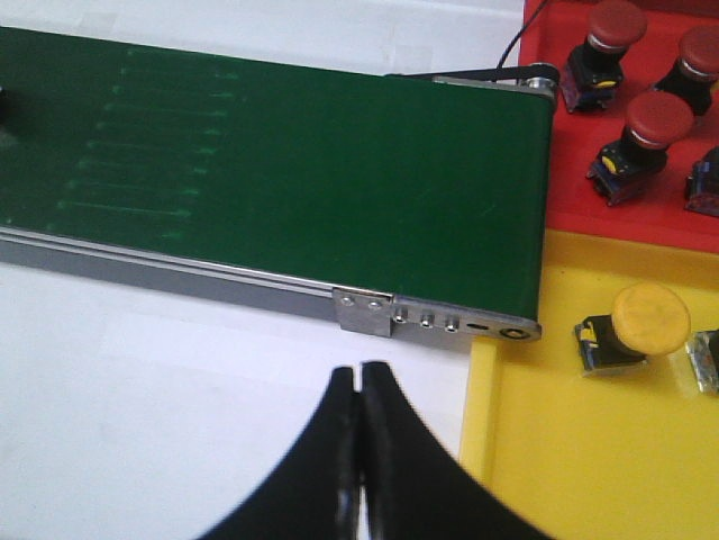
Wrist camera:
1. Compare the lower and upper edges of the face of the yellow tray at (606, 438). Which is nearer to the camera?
lower
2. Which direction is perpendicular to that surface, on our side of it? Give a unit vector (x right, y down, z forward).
x=-0.05, y=-0.40, z=-0.92
